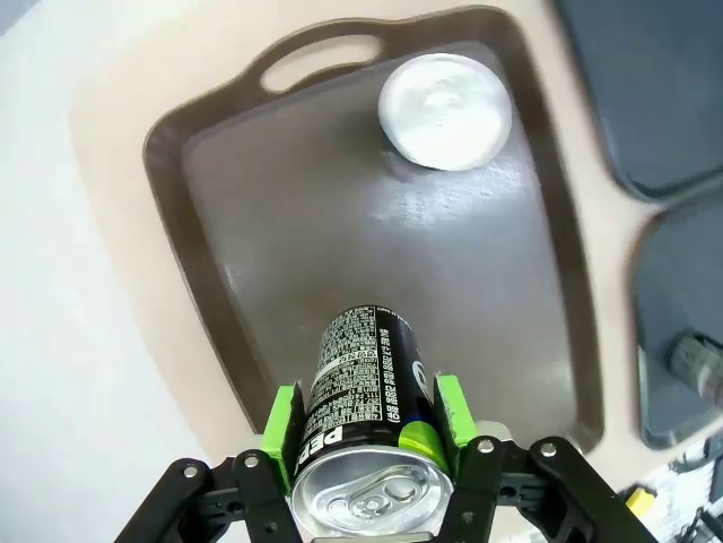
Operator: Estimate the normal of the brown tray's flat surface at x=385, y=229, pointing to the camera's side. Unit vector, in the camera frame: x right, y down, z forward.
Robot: x=-0.02, y=0.23, z=-0.97
